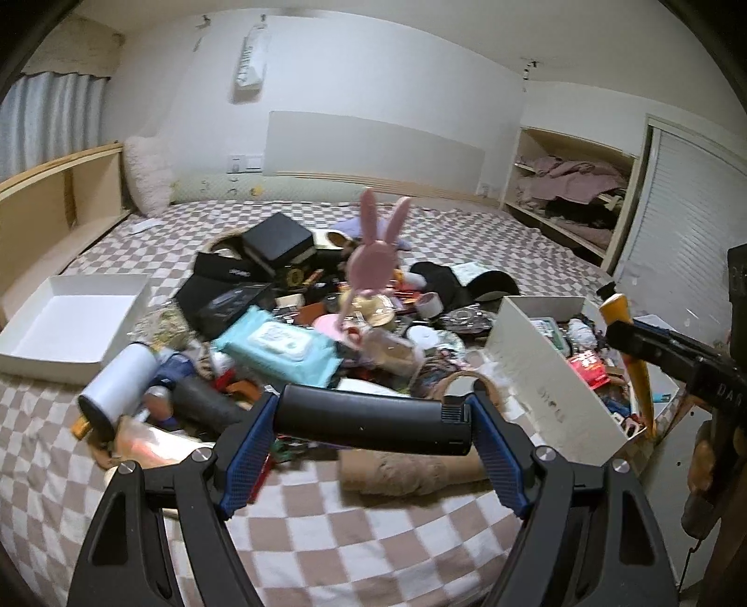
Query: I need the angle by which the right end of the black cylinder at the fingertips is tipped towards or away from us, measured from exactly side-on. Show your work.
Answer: Ends: right (471, 434); left (276, 406)
Axis, left to right (right, down, forward): x=0.98, y=0.09, z=-0.17
Result: Towards by 7°.
